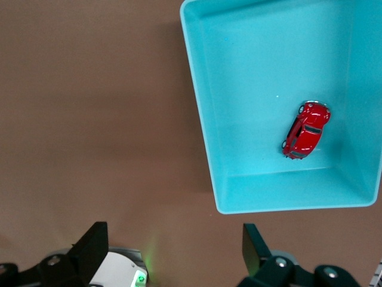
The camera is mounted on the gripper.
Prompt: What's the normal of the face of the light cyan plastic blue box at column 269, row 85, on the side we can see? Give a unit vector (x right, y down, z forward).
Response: x=-0.13, y=0.43, z=-0.89

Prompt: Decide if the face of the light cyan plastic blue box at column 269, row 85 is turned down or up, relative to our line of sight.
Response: down

